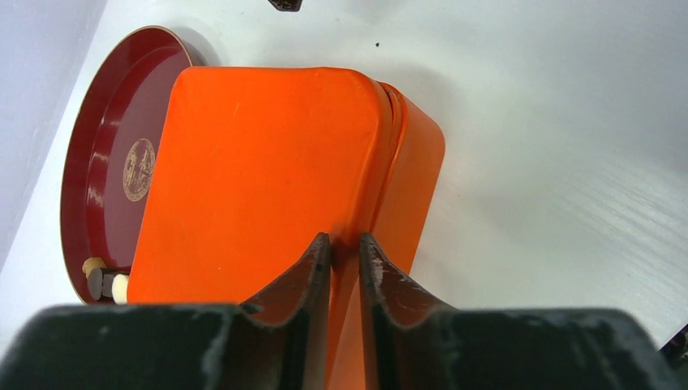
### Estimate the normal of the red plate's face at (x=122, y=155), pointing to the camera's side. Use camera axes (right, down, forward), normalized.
(-0.56, -0.12, -0.82)

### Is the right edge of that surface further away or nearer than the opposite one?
Nearer

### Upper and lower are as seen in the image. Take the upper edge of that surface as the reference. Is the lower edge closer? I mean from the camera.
Yes

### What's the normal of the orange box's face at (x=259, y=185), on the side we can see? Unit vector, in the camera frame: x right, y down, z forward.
(-0.56, -0.09, -0.82)

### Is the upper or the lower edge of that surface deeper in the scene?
Upper

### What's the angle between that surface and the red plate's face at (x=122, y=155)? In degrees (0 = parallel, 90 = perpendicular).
2°

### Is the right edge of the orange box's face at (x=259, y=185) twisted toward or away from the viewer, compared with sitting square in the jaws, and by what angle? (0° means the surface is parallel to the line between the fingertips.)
Toward by 33°

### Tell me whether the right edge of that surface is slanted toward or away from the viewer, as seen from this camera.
Toward

